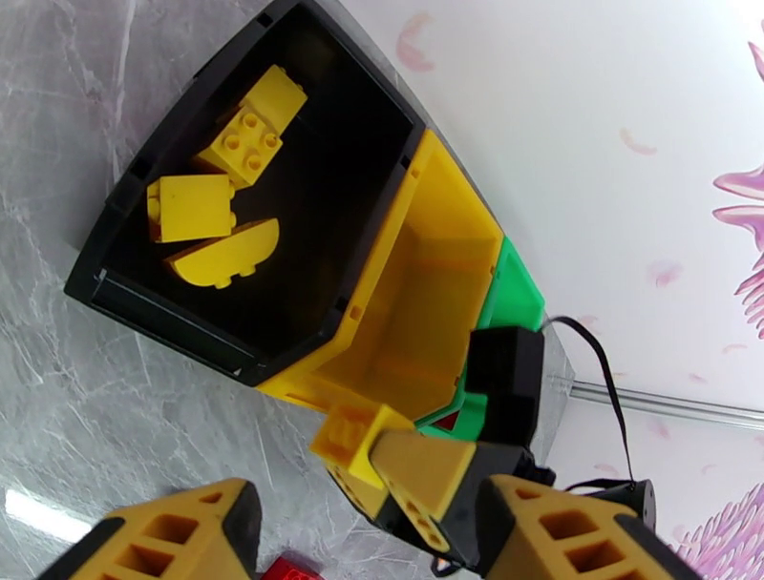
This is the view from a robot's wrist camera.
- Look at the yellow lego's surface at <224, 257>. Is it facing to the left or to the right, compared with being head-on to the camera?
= to the right
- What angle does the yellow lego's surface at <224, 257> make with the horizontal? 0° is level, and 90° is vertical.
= 1 degree
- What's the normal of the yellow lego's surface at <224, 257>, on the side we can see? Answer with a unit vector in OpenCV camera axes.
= [0.71, 0.09, -0.70]
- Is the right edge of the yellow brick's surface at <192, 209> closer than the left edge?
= no
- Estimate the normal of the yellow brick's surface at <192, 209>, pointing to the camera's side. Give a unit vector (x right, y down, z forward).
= [0.71, 0.09, -0.70]
